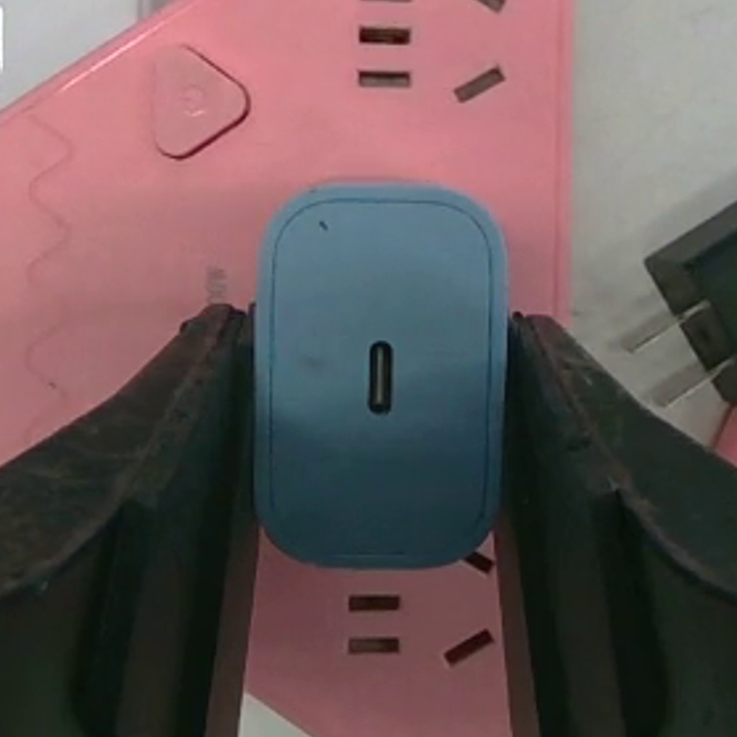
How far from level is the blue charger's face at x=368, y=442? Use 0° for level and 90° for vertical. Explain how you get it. Normal (right, down, forward): [0.07, 0.15, -0.99]
Up: [0.13, 0.13, -0.98]
Result: 4°
